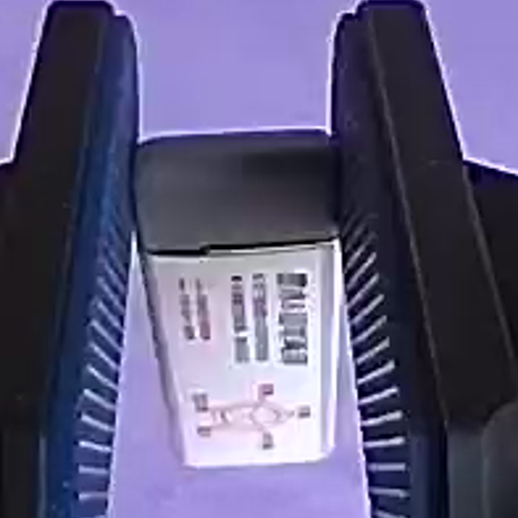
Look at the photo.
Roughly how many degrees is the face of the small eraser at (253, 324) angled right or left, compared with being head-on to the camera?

Right by 4°.

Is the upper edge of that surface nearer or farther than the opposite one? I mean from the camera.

Nearer.

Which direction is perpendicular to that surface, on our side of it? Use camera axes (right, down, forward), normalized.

x=0.05, y=0.60, z=-0.79

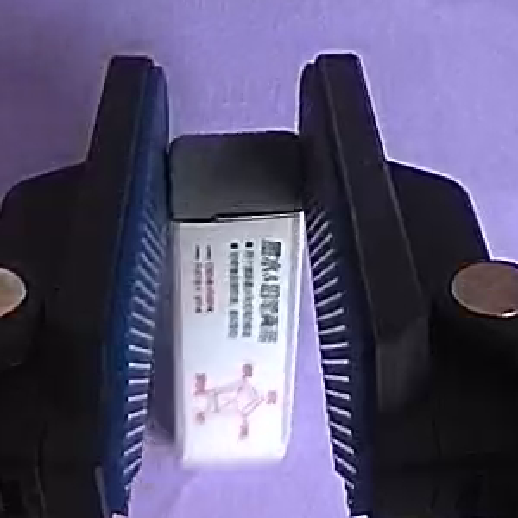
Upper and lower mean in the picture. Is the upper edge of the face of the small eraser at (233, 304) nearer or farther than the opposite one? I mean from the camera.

Nearer.

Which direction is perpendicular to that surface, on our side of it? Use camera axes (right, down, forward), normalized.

x=0.16, y=0.50, z=-0.85

